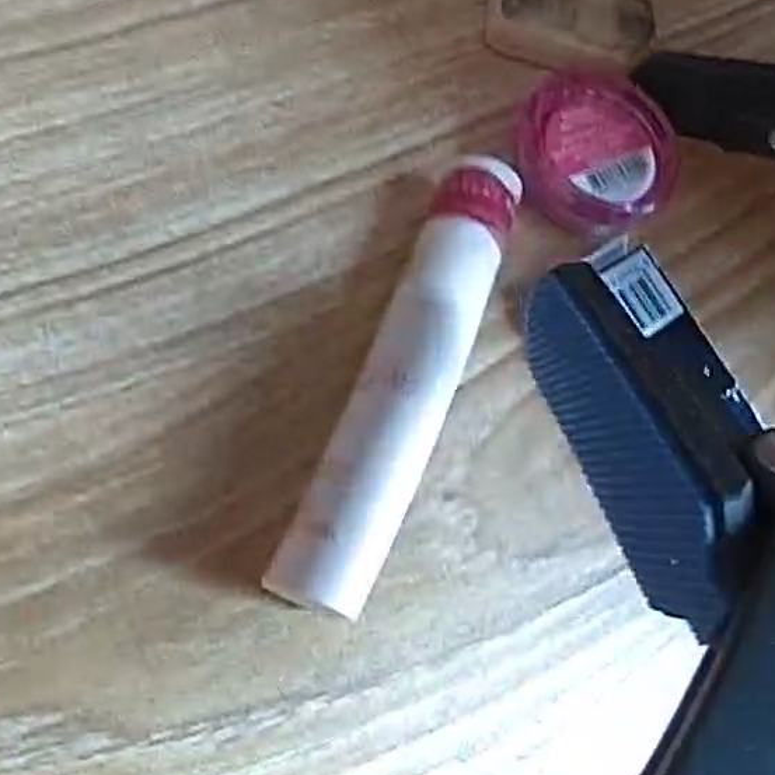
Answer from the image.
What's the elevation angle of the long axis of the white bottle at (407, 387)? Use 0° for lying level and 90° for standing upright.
3°
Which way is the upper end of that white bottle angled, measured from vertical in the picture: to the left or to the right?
right
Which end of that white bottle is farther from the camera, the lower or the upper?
the upper end
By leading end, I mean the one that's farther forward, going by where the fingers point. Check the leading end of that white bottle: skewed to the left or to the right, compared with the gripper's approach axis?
right
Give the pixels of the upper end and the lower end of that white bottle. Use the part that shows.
(493, 159) and (306, 607)
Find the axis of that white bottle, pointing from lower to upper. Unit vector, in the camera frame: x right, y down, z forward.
(0.36, -0.88, 0.31)
